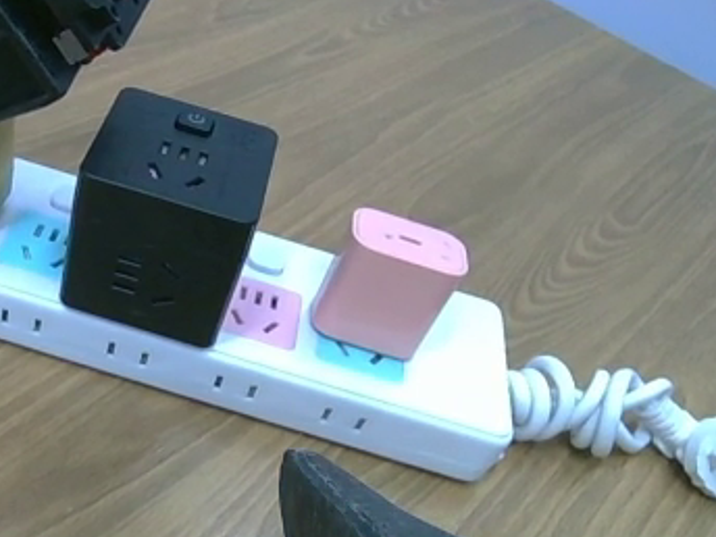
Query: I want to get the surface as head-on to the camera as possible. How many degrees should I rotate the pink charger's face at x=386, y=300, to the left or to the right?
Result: Turn it 3° right.
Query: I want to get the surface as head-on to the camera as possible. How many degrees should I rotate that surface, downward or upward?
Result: Turn it 38° up.
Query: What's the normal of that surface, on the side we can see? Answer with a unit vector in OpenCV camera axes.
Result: (-0.07, 0.58, -0.81)
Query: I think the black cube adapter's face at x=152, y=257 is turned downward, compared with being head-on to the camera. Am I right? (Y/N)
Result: Y
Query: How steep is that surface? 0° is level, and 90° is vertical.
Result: 89°.
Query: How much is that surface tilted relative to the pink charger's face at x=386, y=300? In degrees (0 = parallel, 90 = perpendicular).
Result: 4°.
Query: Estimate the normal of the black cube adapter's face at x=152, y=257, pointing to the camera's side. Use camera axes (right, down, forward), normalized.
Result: (-0.02, 0.62, -0.79)
